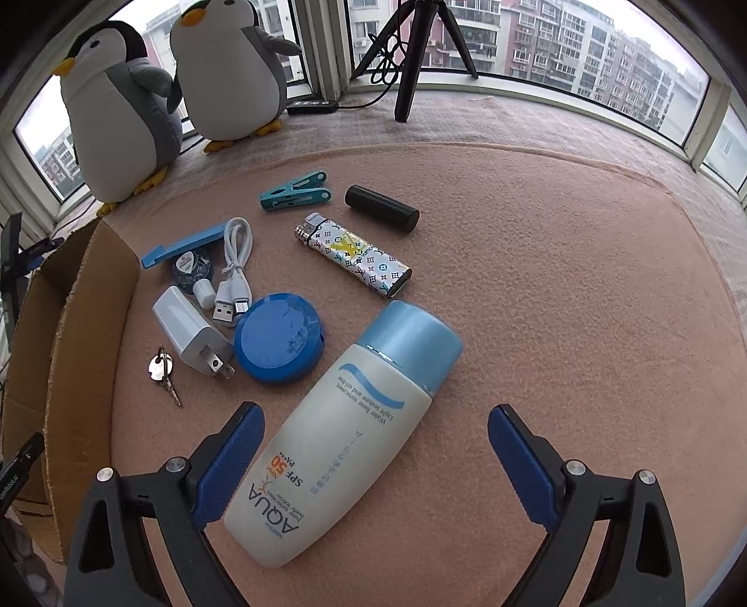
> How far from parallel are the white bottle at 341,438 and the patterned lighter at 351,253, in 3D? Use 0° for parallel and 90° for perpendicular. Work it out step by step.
Ends: upper 433,316; lower 245,552
Axis, lower to upper (right, down, forward): [0.60, -0.74, 0.31]
Other ends: right 403,287; left 300,221
Other axis, left to right: [0.76, 0.55, -0.34]
Result: 87°
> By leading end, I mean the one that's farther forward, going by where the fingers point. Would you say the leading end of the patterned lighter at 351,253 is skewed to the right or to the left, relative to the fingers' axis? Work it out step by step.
Ends: left 300,221; right 403,287
Axis, right to left (right, down, forward): [-0.76, -0.55, 0.34]
Fingers: [0.00, -0.19, 0.98]
Result: Left
